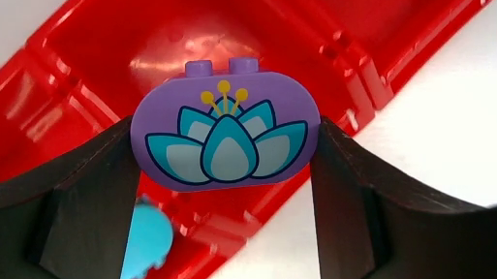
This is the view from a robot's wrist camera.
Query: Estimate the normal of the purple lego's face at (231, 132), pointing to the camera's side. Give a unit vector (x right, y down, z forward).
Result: [0.13, 0.29, -0.95]
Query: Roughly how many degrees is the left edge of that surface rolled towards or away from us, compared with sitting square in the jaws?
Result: 6 deg towards.
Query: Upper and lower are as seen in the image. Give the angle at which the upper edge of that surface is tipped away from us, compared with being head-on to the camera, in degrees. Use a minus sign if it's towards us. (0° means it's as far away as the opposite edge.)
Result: -16
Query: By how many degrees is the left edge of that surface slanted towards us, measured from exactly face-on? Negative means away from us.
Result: 5
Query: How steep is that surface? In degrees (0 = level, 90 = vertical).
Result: 12 deg.
